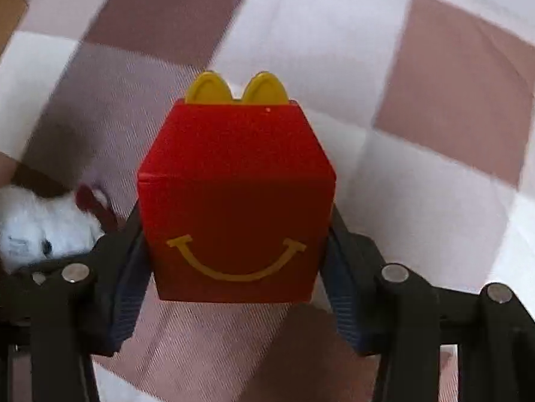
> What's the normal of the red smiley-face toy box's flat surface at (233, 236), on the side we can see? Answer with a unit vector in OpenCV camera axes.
[0.09, 0.54, -0.84]
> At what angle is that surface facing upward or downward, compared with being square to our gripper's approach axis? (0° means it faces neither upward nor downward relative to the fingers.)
Downward by 3°.
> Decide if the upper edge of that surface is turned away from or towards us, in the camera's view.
Towards us.
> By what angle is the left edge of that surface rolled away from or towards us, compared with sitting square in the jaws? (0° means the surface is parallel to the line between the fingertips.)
0°.
